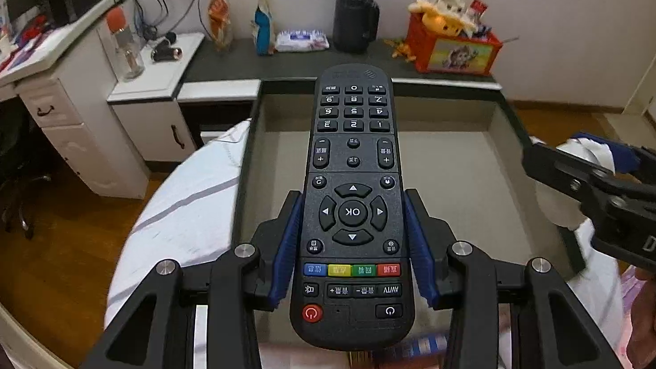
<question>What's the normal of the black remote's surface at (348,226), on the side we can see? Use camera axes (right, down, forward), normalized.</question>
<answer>(-0.09, -0.49, -0.87)</answer>
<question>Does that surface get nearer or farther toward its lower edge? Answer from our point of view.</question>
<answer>Nearer.</answer>
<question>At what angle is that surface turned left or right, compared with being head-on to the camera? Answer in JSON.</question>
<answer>{"direction": "left", "degrees": 2}</answer>
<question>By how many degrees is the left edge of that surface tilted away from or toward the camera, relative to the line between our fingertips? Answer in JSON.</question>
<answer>{"direction": "away", "degrees": 2}</answer>
